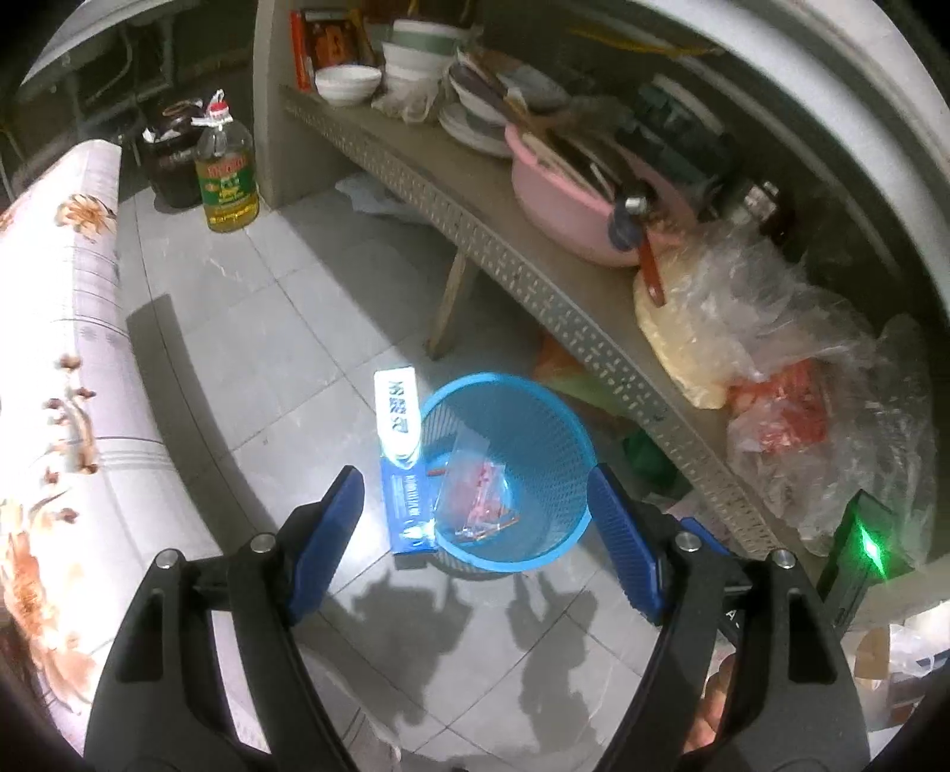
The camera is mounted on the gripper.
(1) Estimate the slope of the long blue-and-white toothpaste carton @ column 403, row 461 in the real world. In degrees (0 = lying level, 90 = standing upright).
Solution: 10°
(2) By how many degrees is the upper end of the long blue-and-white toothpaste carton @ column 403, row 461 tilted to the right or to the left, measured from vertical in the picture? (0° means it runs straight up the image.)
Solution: Left by 7°
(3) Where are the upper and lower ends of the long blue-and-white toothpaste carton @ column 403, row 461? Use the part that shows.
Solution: column 393, row 368 and column 416, row 553
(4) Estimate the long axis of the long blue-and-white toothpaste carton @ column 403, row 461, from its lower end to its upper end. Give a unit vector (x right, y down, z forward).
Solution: (-0.15, -0.96, 0.25)
